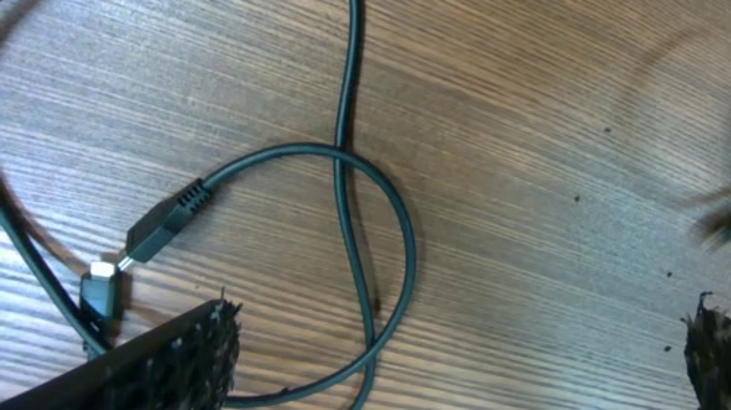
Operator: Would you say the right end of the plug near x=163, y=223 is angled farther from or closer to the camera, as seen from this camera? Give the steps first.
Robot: Ends: right x=205, y=183; left x=117, y=267
Axis, left to right (right, down, forward): x=0.70, y=-0.70, z=-0.11
Result: closer
